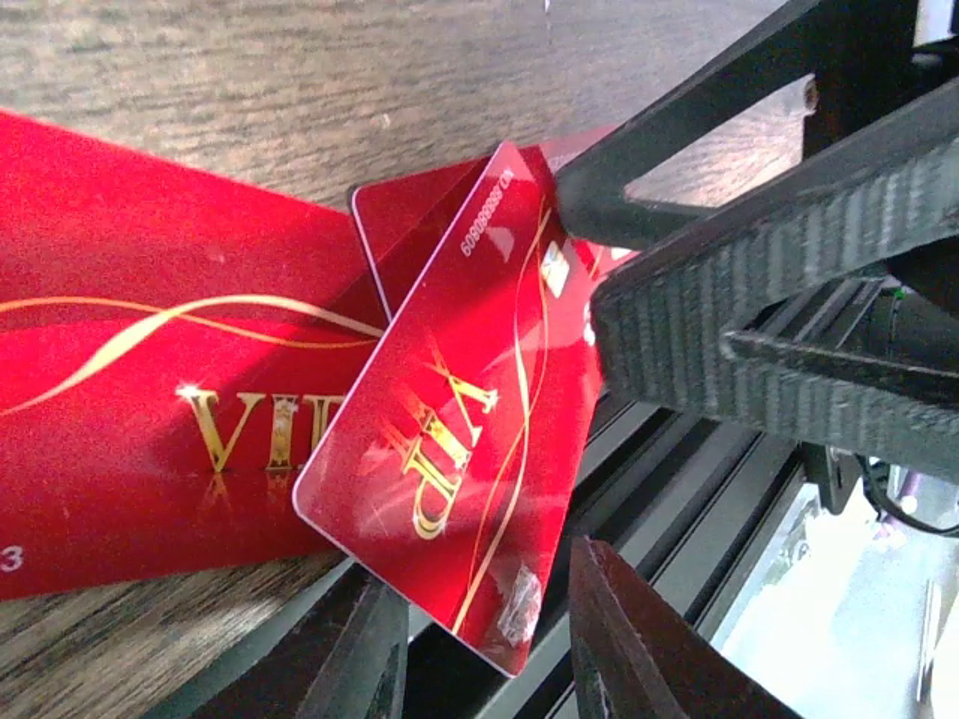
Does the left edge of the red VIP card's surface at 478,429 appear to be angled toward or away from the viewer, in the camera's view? toward the viewer
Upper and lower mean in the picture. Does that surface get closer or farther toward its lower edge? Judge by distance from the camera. closer
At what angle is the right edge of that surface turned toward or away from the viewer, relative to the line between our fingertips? 47 degrees away from the viewer
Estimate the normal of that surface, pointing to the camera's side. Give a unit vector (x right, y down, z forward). [0.72, -0.18, -0.67]
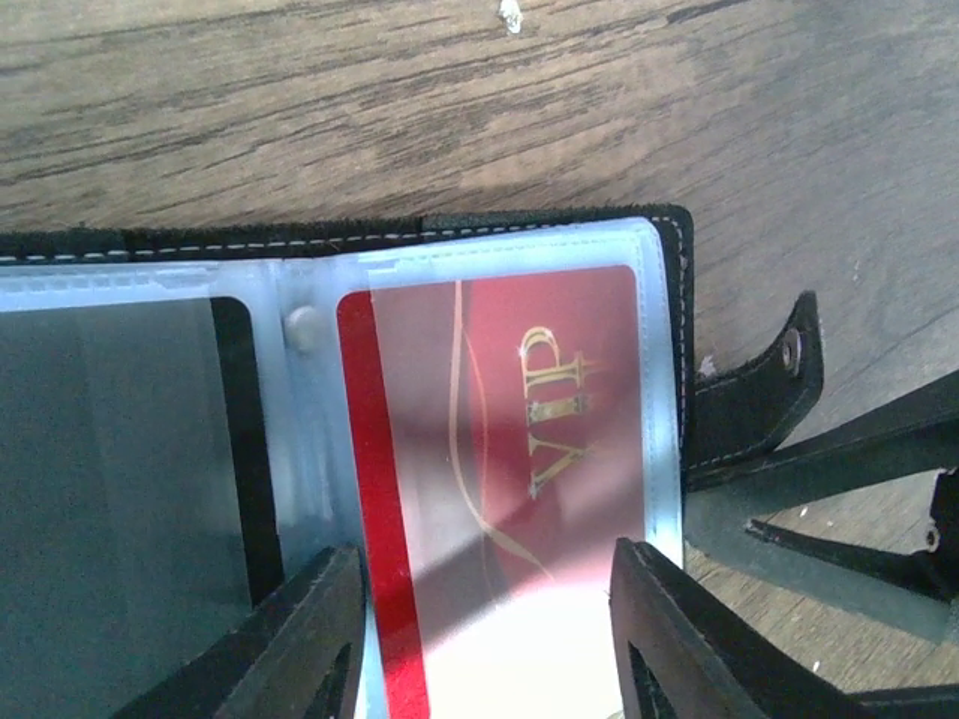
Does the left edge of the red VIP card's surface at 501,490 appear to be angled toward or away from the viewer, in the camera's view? toward the viewer
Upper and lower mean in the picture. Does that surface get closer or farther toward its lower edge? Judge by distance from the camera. farther
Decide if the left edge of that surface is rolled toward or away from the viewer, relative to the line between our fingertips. toward the viewer
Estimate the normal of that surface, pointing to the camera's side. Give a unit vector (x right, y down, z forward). [0.45, 0.09, -0.89]
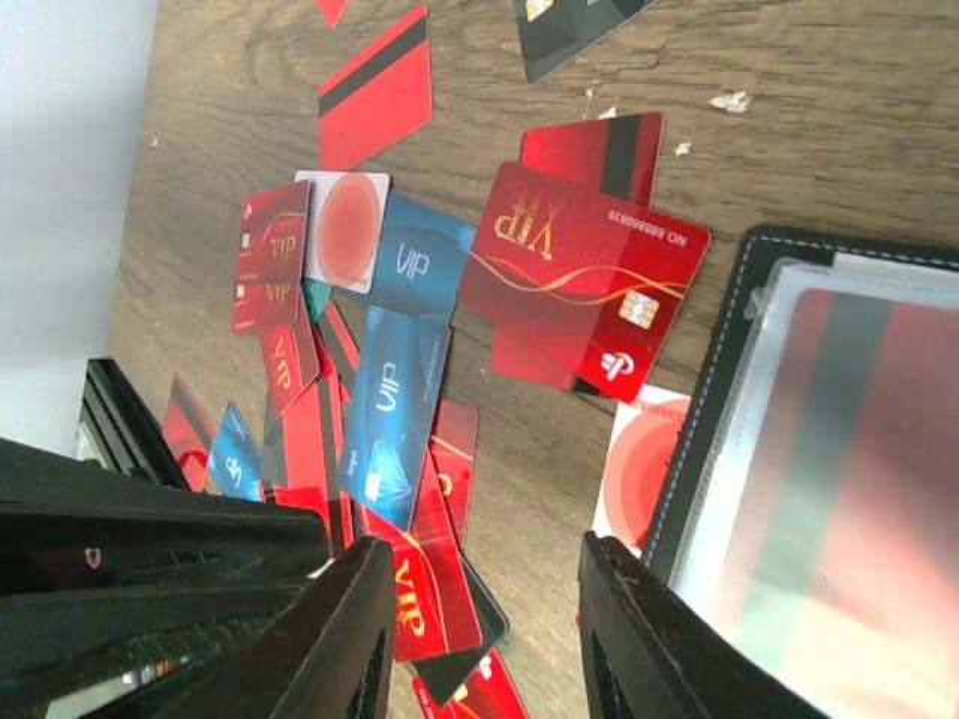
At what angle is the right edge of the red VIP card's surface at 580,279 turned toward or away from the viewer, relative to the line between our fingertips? 44 degrees toward the viewer
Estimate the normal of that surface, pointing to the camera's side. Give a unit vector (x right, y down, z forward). [-0.70, -0.04, -0.71]
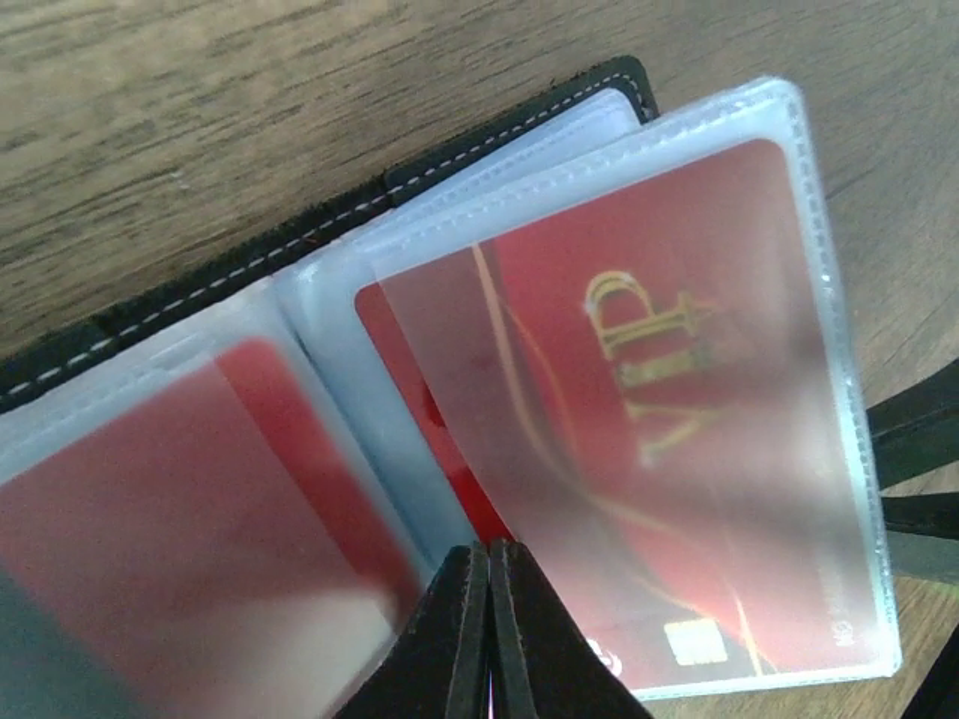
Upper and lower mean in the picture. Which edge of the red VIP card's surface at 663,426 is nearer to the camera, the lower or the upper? the upper edge
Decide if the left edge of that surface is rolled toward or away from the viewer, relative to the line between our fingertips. away from the viewer
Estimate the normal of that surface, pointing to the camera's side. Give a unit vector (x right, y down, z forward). [-0.15, 0.45, -0.88]
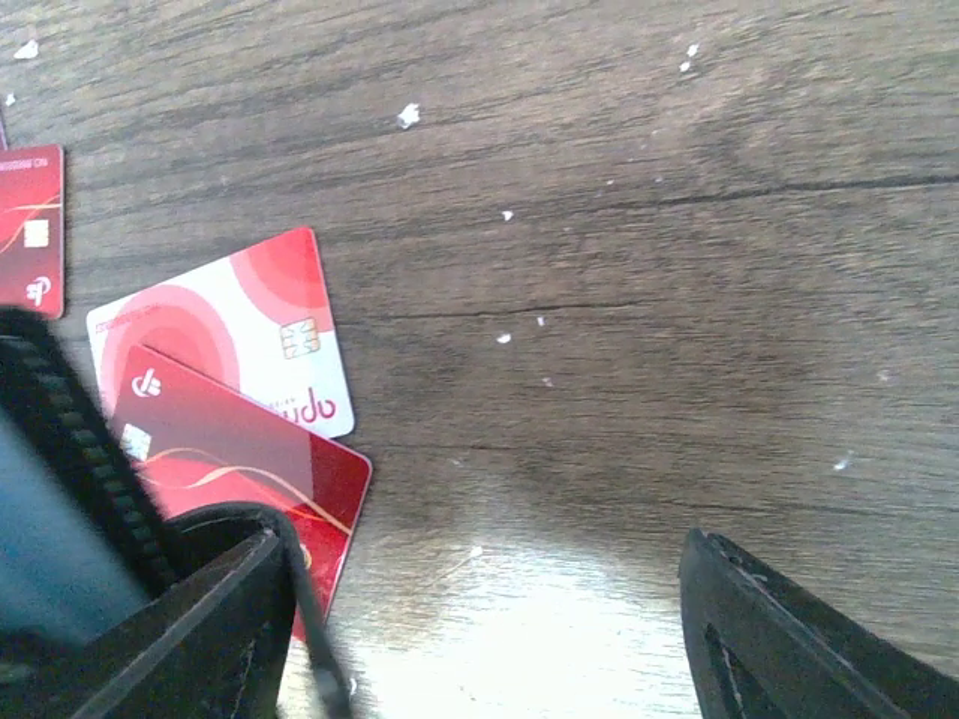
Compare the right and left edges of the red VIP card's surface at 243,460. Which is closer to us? the right edge
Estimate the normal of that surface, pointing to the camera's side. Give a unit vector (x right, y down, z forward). [-0.34, 0.02, -0.94]
